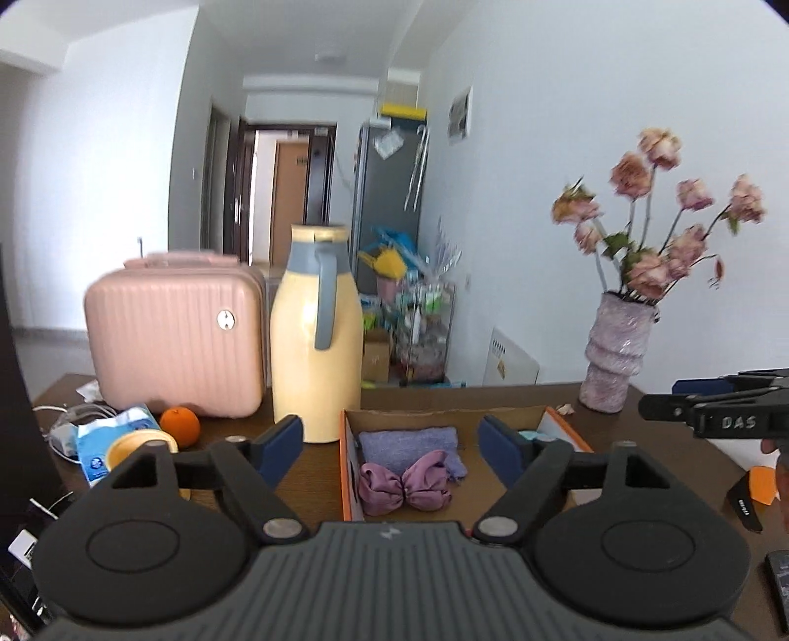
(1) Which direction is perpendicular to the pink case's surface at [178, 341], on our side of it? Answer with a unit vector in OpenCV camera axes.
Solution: [0.25, 0.31, -0.92]
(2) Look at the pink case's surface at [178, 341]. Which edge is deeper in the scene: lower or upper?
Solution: the lower edge
